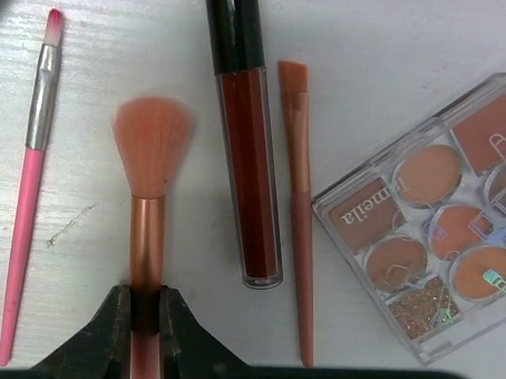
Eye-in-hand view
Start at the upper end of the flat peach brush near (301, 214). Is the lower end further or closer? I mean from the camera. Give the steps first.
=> Ends: lower (308, 366); upper (293, 59)
Axis, upper to lower (right, down, forward): x=0.10, y=0.95, z=0.29
Result: further
